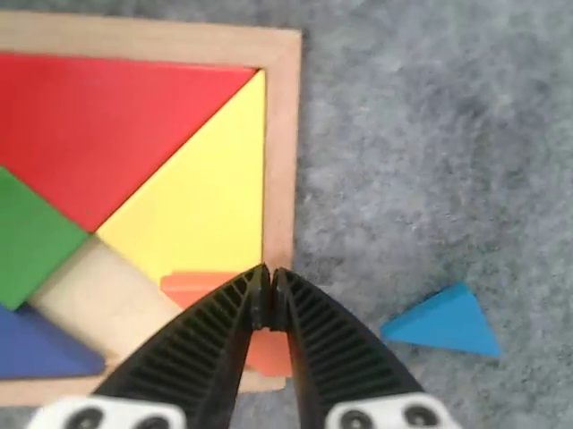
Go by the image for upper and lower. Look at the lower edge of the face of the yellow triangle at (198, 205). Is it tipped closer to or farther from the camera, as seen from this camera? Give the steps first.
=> Normal (right, down, forward): (0.09, 0.29, -0.95)
Result: Farther.
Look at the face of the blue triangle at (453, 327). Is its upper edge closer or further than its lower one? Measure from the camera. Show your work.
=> Normal (right, down, forward): (0.03, 0.31, -0.95)
Result: Closer.
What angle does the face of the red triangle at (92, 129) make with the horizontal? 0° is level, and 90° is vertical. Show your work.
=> Normal (right, down, forward): (0.10, 0.27, -0.96)
Up: (0.08, 0.25, -0.97)
Result: 1 deg.
